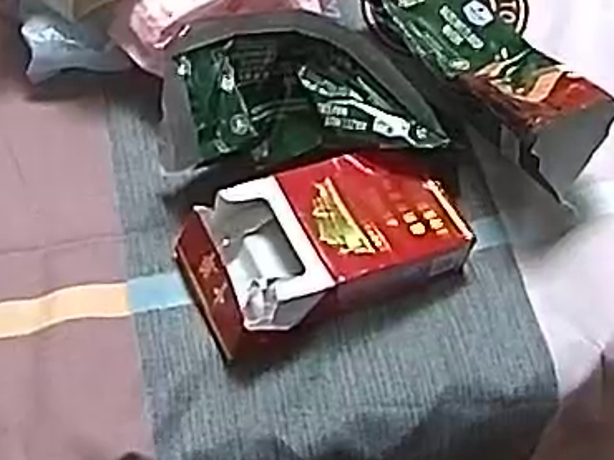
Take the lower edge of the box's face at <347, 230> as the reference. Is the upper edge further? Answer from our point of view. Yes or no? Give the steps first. Normal (right, down, forward): x=0.14, y=-0.60, z=-0.79
Result: yes
